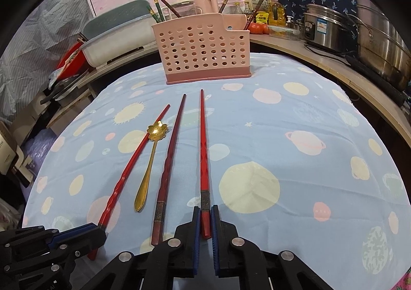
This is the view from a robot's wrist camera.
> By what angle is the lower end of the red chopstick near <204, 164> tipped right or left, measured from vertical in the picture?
Right by 2°.
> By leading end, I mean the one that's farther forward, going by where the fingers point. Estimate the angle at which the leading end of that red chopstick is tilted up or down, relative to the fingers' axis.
Up by 39°.
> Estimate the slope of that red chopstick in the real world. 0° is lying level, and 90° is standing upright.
1°.
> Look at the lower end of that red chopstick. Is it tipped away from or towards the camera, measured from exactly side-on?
Towards.
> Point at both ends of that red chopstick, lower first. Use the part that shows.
<206, 239> and <202, 89>
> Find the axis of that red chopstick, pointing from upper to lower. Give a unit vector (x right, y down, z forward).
[0.03, 0.69, -0.72]
